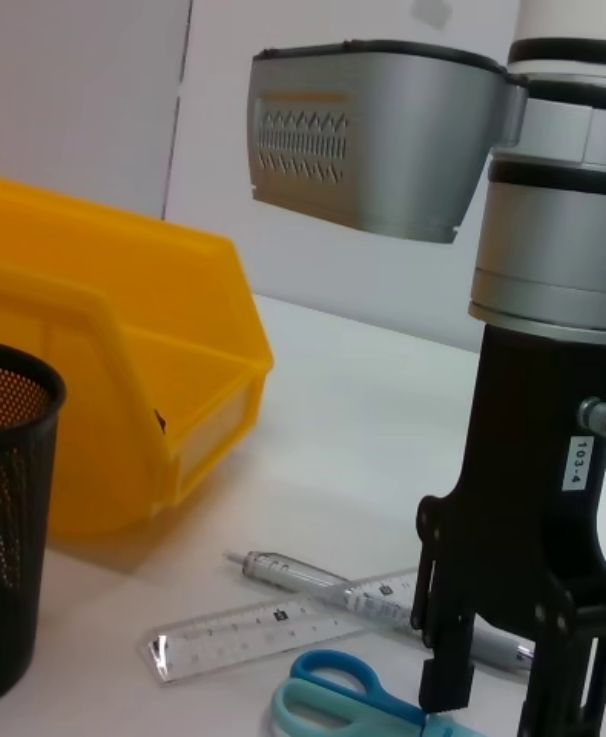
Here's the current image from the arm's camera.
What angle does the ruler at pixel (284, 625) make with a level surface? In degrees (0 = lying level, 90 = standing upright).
4 deg
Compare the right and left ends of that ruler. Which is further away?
right
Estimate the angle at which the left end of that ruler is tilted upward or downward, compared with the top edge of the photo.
down by 14 deg
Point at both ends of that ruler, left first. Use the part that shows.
(141, 662) and (420, 591)
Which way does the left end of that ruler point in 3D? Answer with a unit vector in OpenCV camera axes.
x=-0.88, y=0.08, z=-0.46
